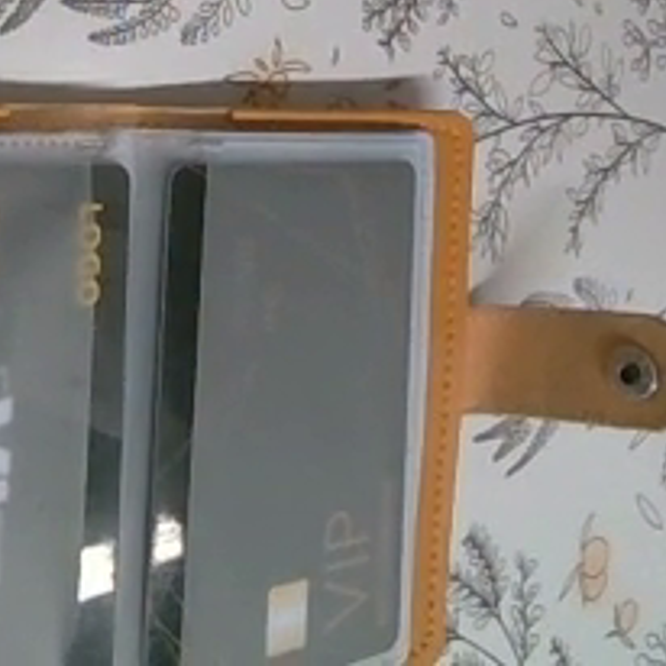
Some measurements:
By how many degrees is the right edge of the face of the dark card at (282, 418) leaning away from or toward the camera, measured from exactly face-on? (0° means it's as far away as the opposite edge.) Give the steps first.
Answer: Normal (right, down, forward): [0.66, 0.20, -0.72]
Result: Away from the camera by 41°.
